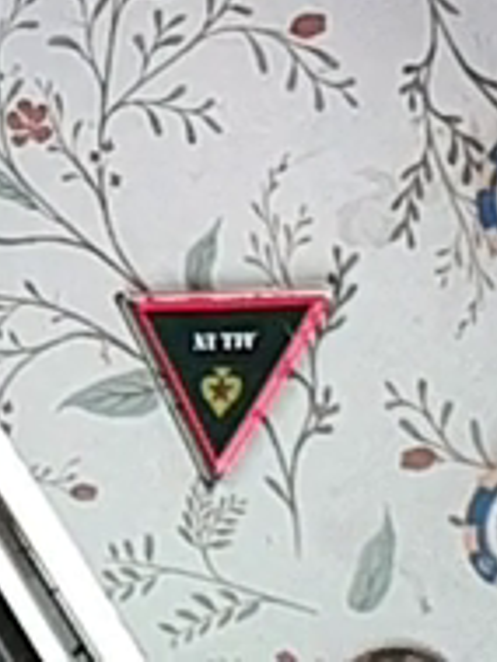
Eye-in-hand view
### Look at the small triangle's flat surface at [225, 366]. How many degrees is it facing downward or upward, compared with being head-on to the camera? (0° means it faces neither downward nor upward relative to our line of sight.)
down by 7°

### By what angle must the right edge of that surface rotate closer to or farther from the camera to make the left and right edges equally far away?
turn it farther from the camera by 12°

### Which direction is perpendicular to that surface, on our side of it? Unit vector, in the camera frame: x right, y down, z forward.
(-0.18, 0.10, -0.98)

